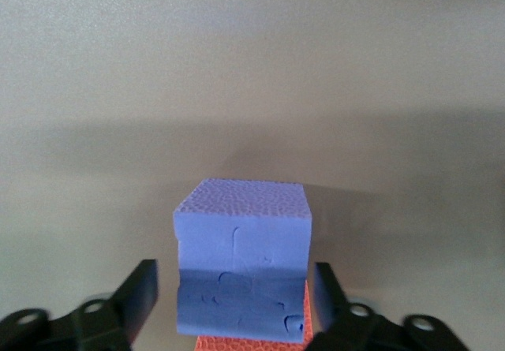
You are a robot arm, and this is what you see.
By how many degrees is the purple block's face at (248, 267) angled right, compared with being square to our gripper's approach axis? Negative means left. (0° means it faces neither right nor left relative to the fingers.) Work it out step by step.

Normal (right, down, forward): [-0.09, 0.16, -0.98]
Fingers: [0.01, -0.12, 0.99]
Result: -5

